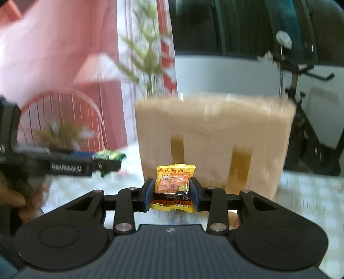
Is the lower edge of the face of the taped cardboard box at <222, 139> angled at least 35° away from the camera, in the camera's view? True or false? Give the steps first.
Normal (right, down, forward): x=-0.63, y=0.28, z=-0.73
Result: False.
